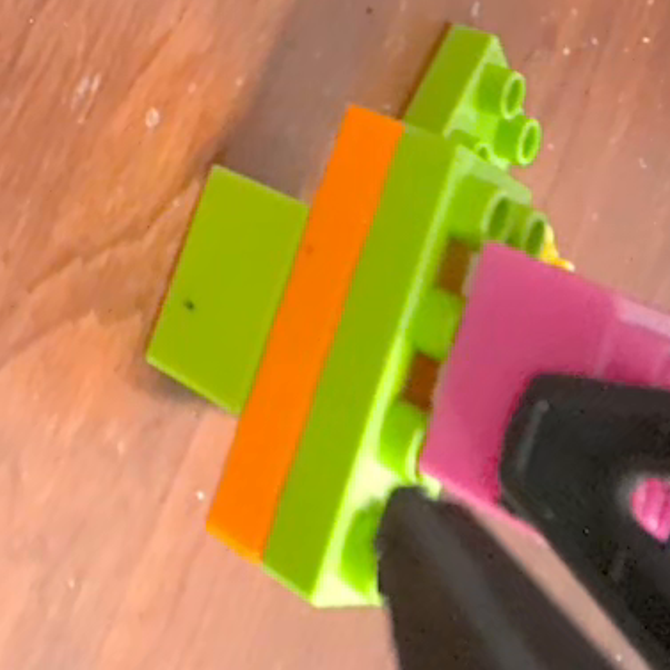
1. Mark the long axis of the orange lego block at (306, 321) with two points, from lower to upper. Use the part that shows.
(233, 548) and (373, 111)
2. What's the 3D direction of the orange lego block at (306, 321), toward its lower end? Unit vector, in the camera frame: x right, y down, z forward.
[-0.36, 0.93, 0.11]
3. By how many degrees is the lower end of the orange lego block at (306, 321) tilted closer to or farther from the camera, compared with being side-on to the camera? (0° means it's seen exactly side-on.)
Farther from the camera by 6 degrees.
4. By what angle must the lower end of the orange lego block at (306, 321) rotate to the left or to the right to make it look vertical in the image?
Turn it to the right by 18 degrees.
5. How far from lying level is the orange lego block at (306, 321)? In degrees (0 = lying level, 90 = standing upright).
0 degrees.
